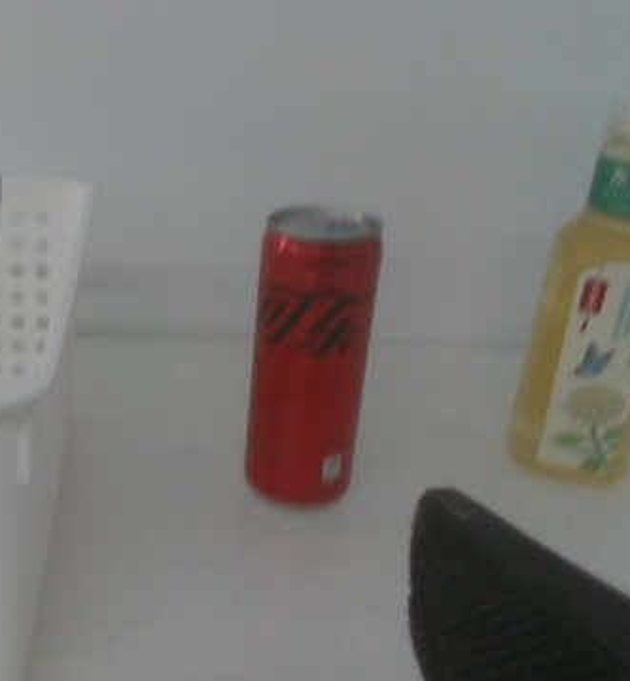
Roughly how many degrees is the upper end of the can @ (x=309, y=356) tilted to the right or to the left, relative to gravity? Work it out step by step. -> Ends: upper (x=328, y=207); lower (x=291, y=504)
Axis, lower to upper (right, down, forward): [0.11, -0.89, -0.45]
Up: [0.12, -0.90, -0.41]
Result: 0 deg
